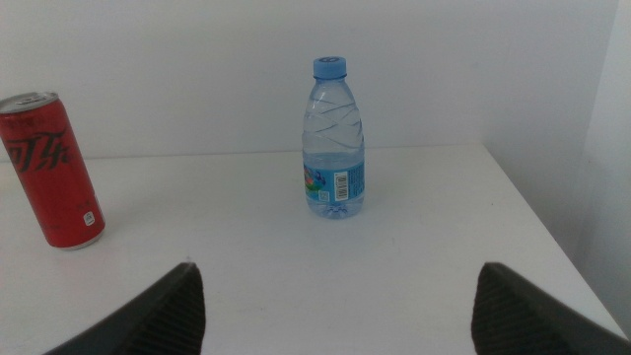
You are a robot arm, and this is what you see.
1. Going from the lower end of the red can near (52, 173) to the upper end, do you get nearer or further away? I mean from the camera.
nearer
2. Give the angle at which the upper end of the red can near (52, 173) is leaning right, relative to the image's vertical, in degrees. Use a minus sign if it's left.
-22
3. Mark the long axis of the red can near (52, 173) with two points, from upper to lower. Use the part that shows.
(20, 94) and (82, 247)
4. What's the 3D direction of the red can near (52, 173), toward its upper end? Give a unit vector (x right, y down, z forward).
[-0.08, -0.88, -0.47]
